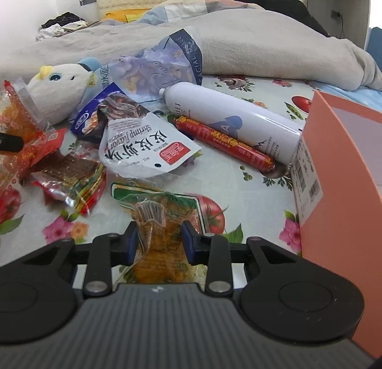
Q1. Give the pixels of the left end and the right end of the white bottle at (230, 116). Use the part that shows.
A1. (160, 89) and (296, 149)

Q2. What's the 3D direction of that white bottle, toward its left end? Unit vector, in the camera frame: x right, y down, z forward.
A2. [-0.79, -0.50, 0.35]

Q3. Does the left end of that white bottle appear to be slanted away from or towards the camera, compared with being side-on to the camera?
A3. Away.

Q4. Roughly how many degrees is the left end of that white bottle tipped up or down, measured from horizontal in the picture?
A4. Up by 24°.

